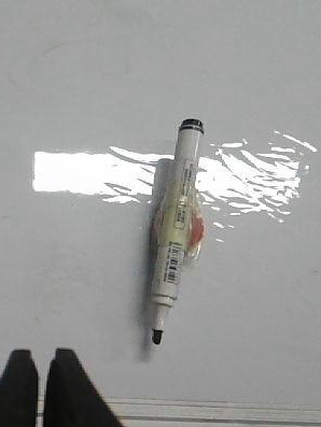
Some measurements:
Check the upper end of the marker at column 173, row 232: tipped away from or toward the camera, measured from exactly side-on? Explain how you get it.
Ends: upper column 191, row 119; lower column 156, row 343
Axis, lower to upper (right, down, forward): x=0.14, y=-0.93, z=0.33
Result: Away.
